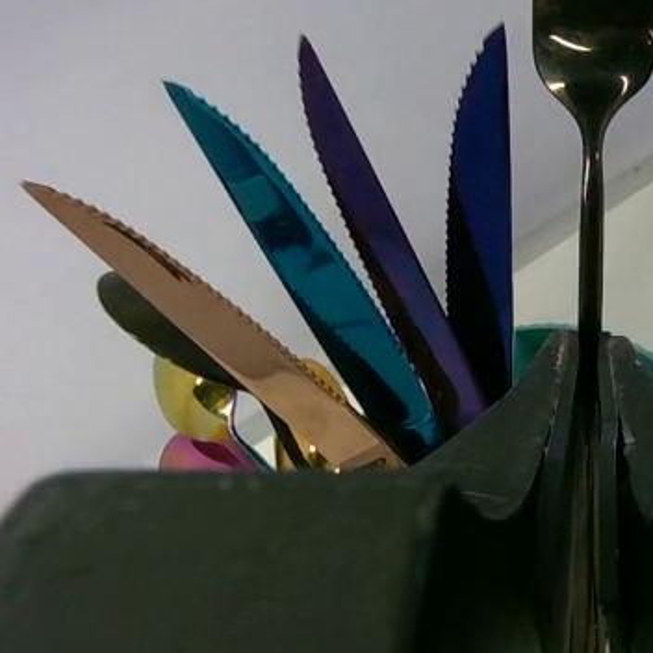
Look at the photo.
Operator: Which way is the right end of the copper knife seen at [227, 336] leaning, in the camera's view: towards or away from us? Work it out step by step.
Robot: Ends: right [394, 477]; left [35, 173]
Axis, left to right (right, down, forward): [0.69, 0.67, 0.28]
Result: away from us
